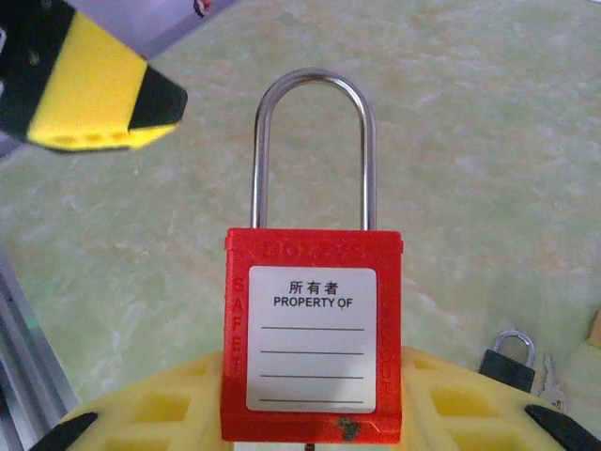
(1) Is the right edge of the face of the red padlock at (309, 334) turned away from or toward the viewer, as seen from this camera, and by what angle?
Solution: 1° away
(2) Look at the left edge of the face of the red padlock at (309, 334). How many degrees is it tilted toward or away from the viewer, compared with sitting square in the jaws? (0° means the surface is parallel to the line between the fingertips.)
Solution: 1° toward
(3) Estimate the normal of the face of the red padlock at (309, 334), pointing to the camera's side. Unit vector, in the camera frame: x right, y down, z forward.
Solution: (0.00, -0.12, -0.99)
